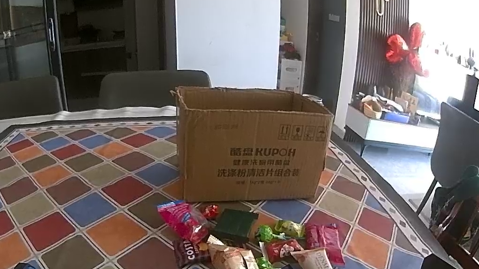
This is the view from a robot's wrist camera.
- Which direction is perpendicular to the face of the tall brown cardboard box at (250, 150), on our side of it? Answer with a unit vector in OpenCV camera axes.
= x=0.23, y=0.39, z=-0.89
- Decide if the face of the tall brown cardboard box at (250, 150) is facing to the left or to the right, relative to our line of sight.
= To the right
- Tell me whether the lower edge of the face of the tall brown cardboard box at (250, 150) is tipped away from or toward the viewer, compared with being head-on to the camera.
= Away from the viewer
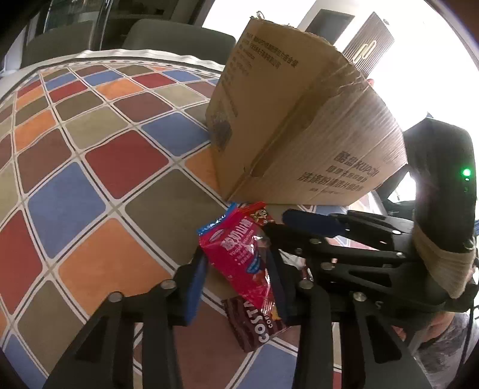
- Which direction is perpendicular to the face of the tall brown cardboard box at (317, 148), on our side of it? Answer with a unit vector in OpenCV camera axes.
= x=0.20, y=0.85, z=-0.49
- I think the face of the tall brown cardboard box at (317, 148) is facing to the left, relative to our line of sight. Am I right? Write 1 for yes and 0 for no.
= 0
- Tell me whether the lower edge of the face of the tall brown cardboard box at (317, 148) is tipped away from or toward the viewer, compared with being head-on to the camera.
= Away from the viewer
